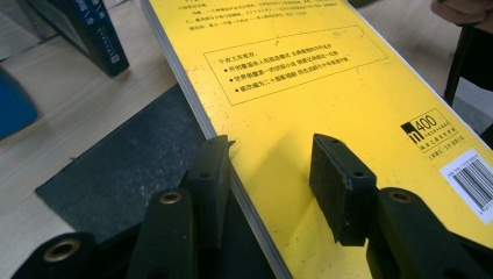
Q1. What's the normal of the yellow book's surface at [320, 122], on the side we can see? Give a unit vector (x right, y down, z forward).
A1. x=0.24, y=-0.41, z=-0.88

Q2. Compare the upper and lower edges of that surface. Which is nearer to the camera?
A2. Lower

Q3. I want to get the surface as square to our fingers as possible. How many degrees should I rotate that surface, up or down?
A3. Turn it down by 43°

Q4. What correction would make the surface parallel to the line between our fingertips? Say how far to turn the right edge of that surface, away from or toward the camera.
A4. Turn it toward the camera by 14°

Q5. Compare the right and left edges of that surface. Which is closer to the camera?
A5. Left

